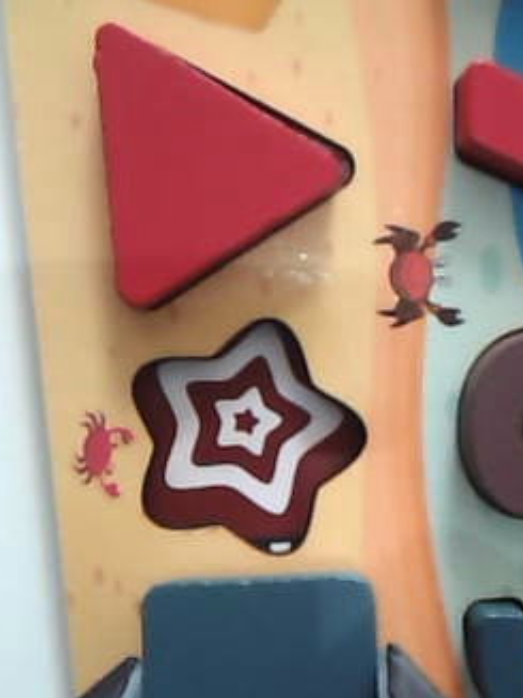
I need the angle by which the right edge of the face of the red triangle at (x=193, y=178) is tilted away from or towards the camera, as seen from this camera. 5 deg towards the camera
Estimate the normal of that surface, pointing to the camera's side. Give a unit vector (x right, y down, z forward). [-0.02, 0.03, -1.00]
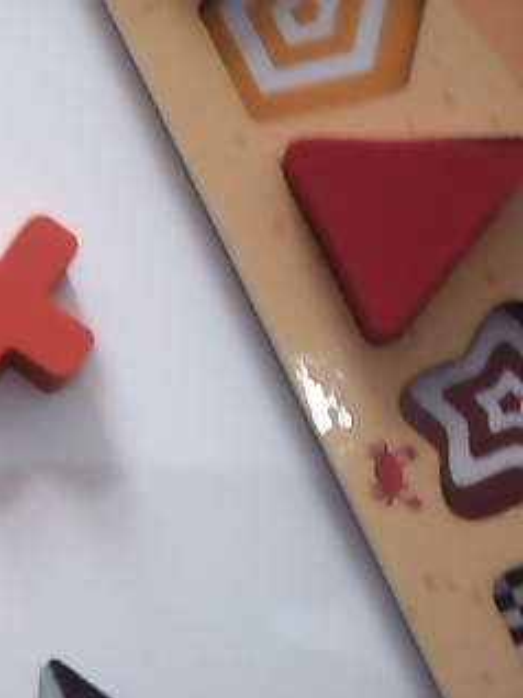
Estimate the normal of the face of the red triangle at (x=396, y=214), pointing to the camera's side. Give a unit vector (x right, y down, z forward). [0.01, -0.06, -1.00]
